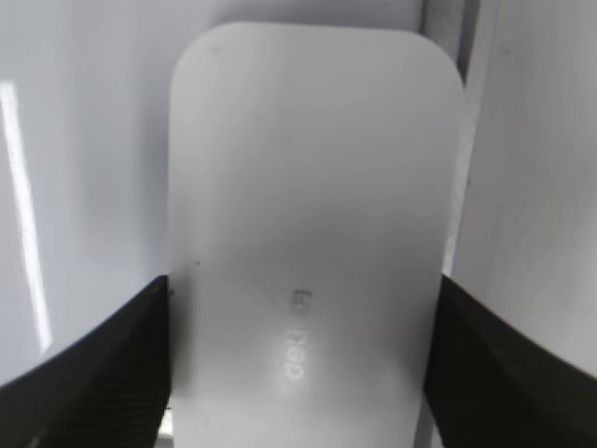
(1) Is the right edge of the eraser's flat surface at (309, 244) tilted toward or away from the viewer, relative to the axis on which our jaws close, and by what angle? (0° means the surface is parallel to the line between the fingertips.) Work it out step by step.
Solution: Normal (right, down, forward): x=0.00, y=0.22, z=-0.98
Line between the fingertips: x=1.00, y=-0.01, z=0.02
Result: 2° toward the viewer.
